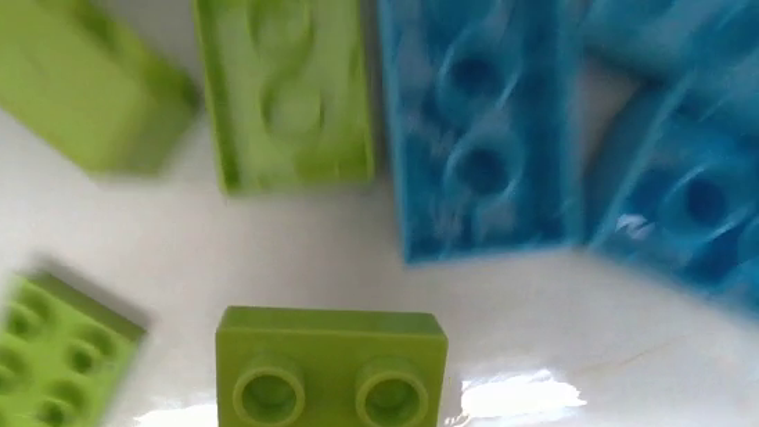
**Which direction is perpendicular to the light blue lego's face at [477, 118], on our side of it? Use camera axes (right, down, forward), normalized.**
[0.05, 0.03, -1.00]

